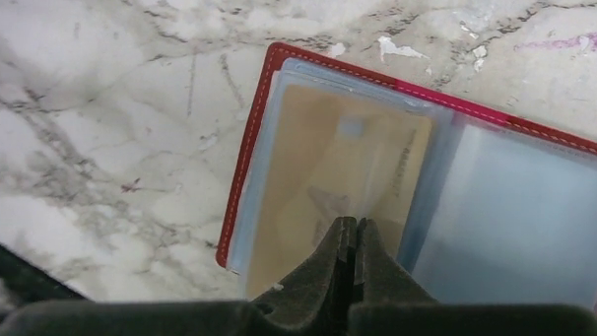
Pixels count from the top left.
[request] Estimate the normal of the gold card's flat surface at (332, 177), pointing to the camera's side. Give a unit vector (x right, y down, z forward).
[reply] x=-0.50, y=0.10, z=-0.86
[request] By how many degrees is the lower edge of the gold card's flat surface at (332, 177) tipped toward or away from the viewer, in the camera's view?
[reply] 8 degrees away from the viewer.
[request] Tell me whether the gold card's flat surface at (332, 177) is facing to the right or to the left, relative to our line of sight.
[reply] To the left.
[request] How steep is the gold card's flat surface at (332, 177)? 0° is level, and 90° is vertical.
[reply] 2 degrees.
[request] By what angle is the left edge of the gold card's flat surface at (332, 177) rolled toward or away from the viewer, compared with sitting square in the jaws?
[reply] 20 degrees away from the viewer.
